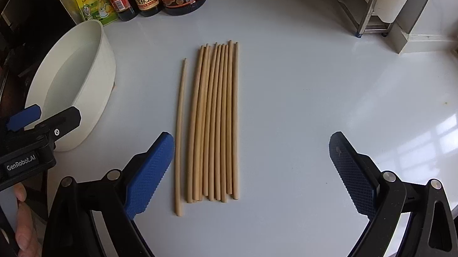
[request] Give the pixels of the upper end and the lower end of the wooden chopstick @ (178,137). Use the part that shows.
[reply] (186,58) and (179,216)
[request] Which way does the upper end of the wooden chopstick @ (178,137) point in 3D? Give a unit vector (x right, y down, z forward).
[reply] (-0.04, -0.94, 0.33)
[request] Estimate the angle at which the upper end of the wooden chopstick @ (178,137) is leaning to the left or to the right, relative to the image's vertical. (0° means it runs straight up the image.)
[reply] 2 degrees right
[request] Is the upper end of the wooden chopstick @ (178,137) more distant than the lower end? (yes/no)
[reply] yes
